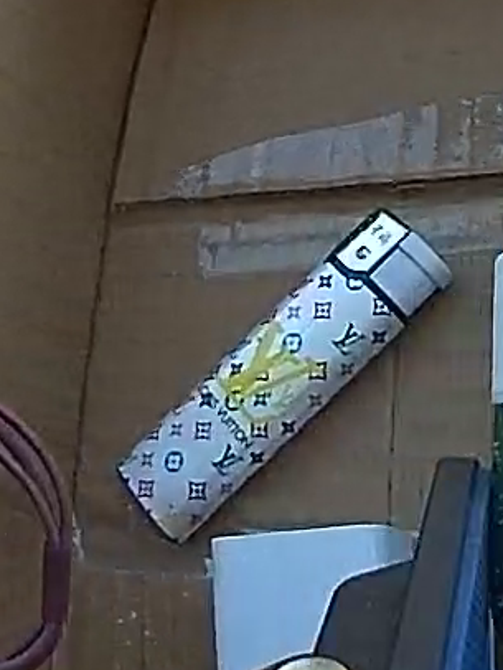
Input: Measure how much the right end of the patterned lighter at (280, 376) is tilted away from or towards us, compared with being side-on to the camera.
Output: Towards by 6 deg
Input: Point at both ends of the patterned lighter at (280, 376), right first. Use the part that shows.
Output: (422, 237) and (141, 516)
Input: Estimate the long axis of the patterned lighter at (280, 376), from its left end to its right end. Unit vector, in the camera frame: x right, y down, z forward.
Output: x=0.71, y=-0.70, z=-0.10
